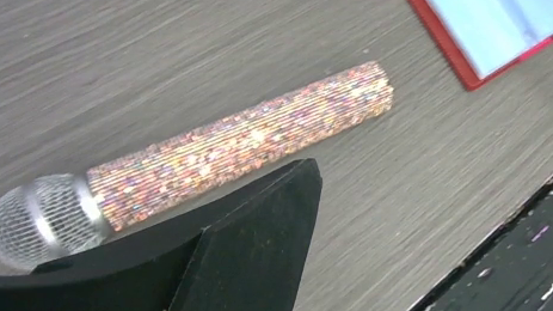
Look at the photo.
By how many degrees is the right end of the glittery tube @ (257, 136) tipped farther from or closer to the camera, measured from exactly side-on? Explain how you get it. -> Ends: right (388, 79); left (98, 206)
Axis, left to right (right, down, forward): (0.90, -0.43, 0.13)
Result: farther from the camera by 7 degrees
